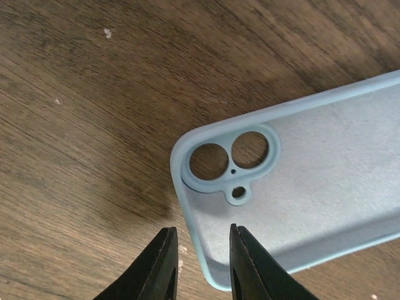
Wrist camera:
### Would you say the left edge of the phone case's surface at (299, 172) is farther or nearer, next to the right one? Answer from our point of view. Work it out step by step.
Normal (right, down, forward): [0.14, 0.27, -0.95]
Result: Nearer.

